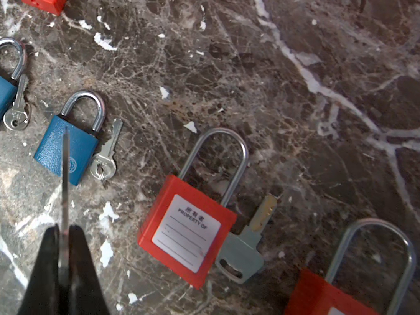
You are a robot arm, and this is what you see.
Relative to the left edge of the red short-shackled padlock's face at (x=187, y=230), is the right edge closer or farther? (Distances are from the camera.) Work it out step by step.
Normal (right, down, forward): x=0.25, y=0.00, z=-0.97
Result: farther

